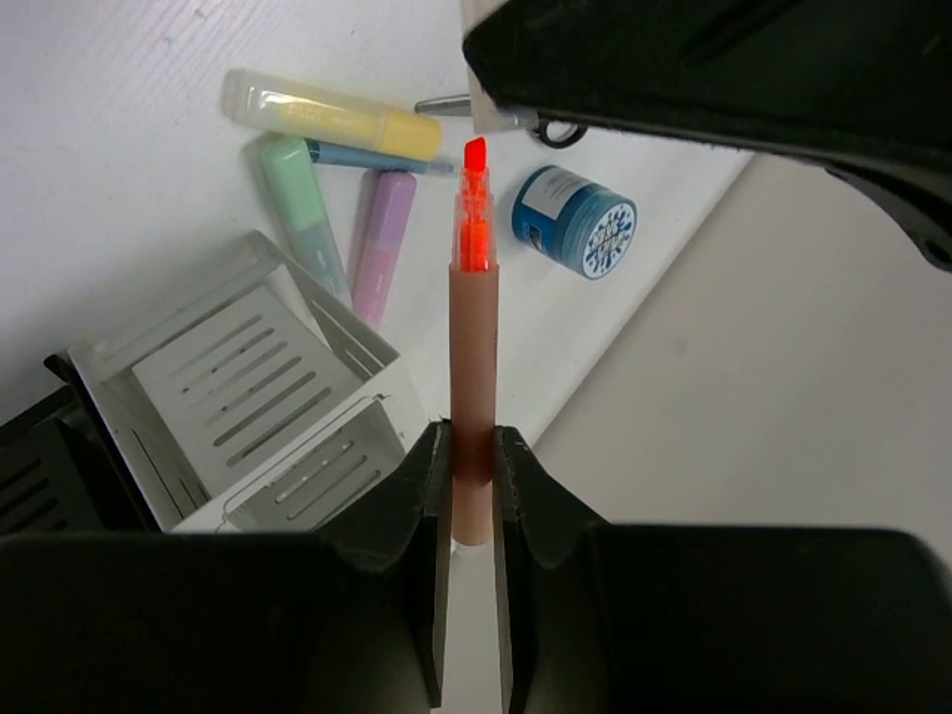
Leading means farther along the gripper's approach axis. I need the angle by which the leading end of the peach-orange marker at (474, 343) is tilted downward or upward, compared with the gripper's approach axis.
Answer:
Upward by 62°
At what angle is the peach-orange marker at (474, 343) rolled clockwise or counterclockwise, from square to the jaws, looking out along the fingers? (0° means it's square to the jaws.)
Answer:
Clockwise by 1°
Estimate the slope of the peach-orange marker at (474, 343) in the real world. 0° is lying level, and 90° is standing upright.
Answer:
16°
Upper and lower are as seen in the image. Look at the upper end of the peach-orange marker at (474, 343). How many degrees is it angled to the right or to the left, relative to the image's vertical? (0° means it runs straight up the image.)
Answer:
0°
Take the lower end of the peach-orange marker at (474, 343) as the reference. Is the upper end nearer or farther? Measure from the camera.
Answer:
Nearer
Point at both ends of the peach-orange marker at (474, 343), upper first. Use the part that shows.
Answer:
(475, 138) and (473, 545)
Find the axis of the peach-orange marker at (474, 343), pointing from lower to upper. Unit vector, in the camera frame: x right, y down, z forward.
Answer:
(0.01, -0.93, -0.37)
